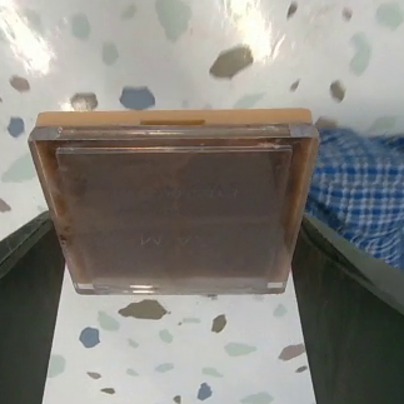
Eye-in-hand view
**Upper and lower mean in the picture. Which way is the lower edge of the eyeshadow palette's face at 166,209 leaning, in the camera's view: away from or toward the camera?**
Away.

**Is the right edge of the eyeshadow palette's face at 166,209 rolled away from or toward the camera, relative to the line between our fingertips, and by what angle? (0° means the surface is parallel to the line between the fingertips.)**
1° toward.

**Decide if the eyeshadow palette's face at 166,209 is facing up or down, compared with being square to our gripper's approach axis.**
Up.

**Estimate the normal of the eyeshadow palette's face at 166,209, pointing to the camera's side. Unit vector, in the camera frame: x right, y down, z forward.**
(0.01, 0.71, -0.71)

